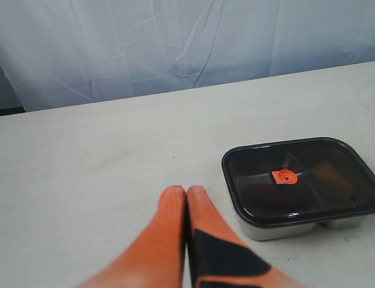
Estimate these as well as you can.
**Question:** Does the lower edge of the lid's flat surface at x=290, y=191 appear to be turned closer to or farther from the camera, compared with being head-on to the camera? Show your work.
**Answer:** Normal (right, down, forward): (0.00, -0.75, -0.66)
Result: closer to the camera

